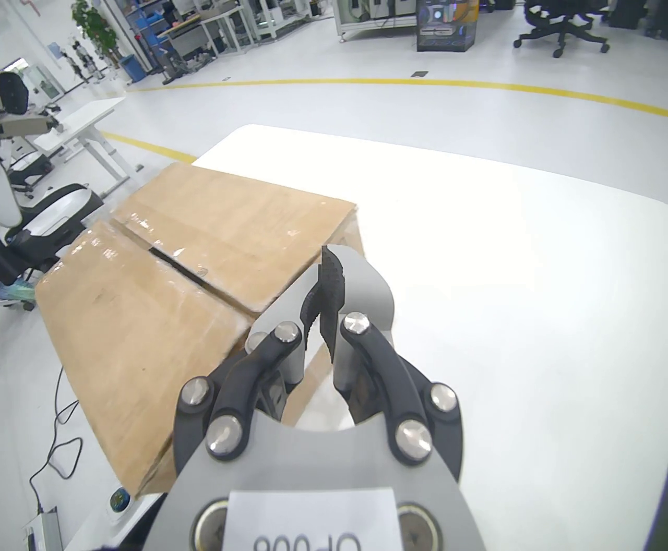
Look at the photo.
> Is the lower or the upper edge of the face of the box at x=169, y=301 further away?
upper
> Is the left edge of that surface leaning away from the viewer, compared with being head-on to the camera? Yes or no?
yes
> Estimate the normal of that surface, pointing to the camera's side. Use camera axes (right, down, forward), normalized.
[-0.21, -0.52, -0.83]
